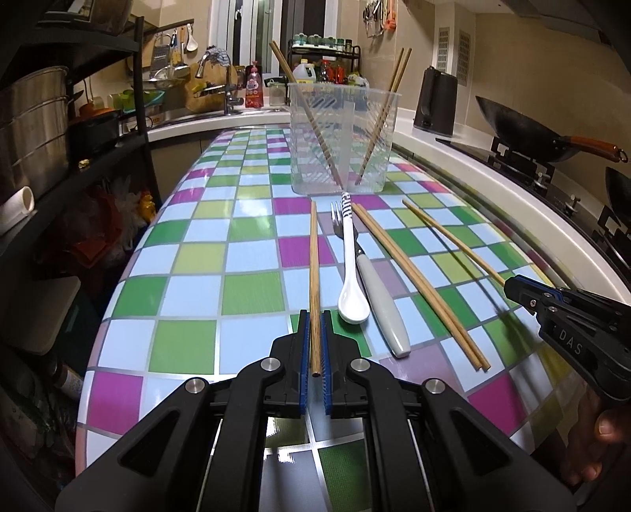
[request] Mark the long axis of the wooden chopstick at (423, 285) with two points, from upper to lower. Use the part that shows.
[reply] (353, 203) and (485, 371)
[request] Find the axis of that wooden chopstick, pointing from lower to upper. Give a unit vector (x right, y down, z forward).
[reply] (-0.29, -0.61, 0.74)
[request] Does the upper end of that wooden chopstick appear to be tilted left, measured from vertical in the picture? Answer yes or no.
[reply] yes
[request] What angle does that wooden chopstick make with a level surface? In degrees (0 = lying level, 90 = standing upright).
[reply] 1 deg
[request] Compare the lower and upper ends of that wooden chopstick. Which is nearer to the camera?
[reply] lower
